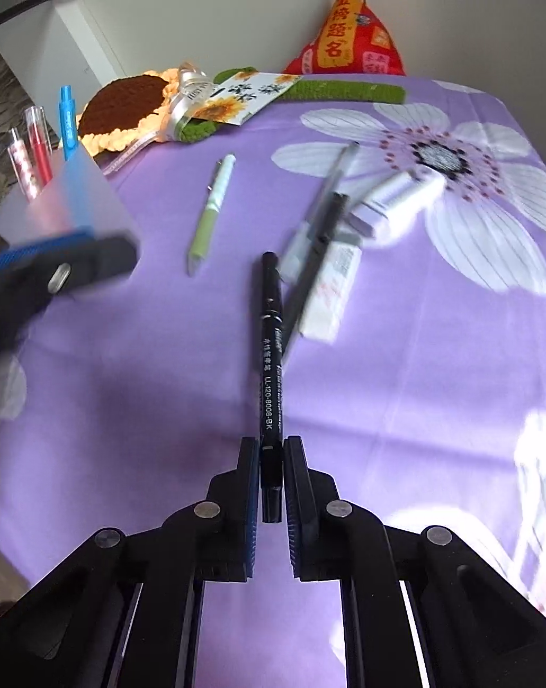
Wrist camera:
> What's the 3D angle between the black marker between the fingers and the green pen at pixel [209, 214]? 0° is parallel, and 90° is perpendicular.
9 degrees.
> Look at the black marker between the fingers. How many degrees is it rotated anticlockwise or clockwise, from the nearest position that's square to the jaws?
0 degrees.
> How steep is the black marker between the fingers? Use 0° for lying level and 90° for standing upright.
4 degrees.
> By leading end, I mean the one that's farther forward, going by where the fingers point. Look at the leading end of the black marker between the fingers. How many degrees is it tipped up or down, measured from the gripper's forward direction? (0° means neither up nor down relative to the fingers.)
48 degrees up.
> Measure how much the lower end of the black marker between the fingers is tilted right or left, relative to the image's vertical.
0 degrees.
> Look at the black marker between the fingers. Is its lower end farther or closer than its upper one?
Closer.
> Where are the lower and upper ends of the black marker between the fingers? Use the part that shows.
[272, 522] and [270, 252]
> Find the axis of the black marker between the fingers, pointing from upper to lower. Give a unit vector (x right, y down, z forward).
[0.01, 0.86, -0.50]
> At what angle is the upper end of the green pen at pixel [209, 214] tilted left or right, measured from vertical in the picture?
18 degrees right.
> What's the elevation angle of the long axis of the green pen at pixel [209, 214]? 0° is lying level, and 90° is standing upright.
1 degree.
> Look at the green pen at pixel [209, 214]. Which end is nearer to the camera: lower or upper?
Lower.
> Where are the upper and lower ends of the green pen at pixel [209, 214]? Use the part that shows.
[231, 153] and [190, 276]
